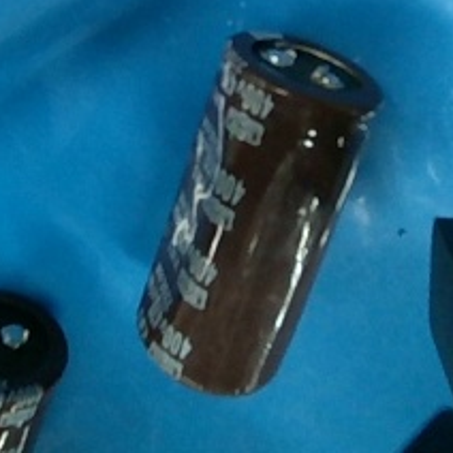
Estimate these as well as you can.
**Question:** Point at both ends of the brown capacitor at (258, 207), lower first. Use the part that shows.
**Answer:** (190, 387) and (318, 45)

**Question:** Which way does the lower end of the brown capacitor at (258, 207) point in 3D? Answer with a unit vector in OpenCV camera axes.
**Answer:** x=-0.31, y=0.81, z=0.50

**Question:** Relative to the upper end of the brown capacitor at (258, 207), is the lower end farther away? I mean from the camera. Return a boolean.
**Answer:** True

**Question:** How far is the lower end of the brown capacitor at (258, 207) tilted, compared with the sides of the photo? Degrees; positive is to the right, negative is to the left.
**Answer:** -20

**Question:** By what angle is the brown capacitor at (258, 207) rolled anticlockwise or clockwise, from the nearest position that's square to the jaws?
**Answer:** Clockwise by 20 degrees

